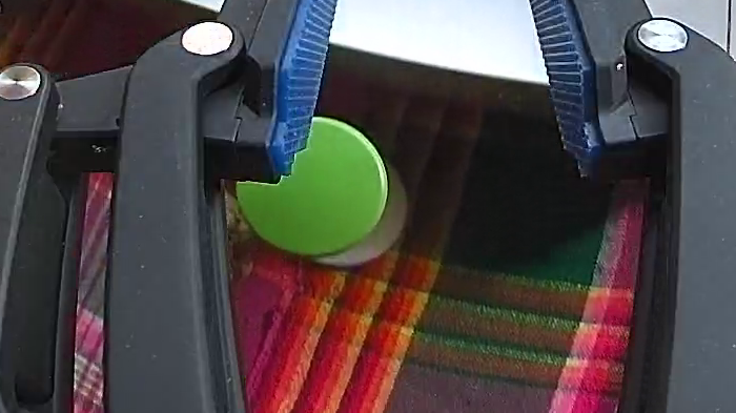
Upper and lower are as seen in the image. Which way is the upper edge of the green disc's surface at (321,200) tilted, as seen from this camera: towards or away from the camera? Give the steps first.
Normal (right, down, forward): (-0.19, -0.13, -0.97)
Result: away
